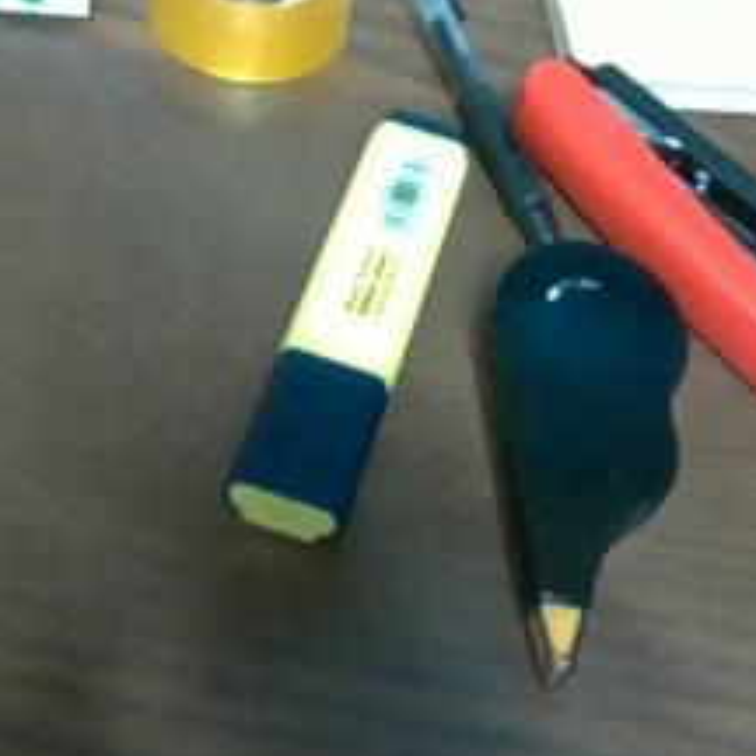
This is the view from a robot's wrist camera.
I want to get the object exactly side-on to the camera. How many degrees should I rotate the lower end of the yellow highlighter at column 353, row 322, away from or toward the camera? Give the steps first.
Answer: Ends: lower column 280, row 532; upper column 426, row 117
Axis, upper to lower (right, down, forward): (-0.25, 0.79, -0.56)
Result: turn it 38° away from the camera
